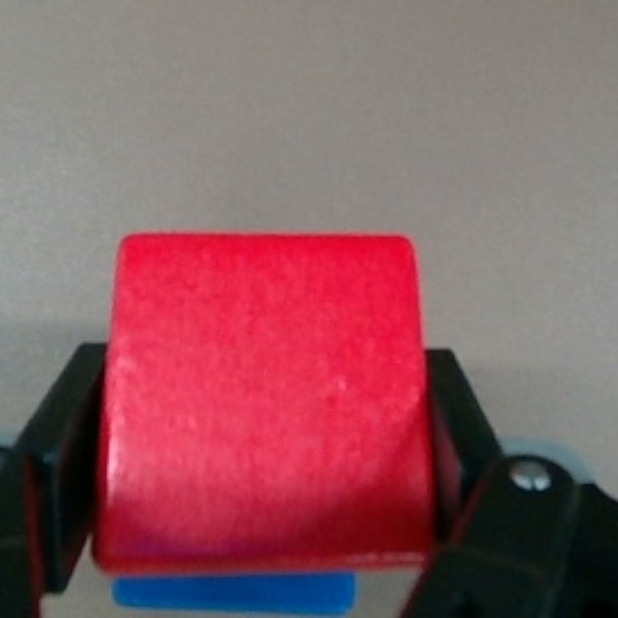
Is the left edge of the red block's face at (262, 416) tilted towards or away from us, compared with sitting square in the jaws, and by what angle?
towards us by 5 deg
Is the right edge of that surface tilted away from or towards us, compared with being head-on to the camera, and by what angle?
away from us by 1 deg
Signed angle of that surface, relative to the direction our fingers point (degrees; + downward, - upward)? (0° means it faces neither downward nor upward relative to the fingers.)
-34
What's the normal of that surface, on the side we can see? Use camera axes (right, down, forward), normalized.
x=0.07, y=-0.22, z=-0.97
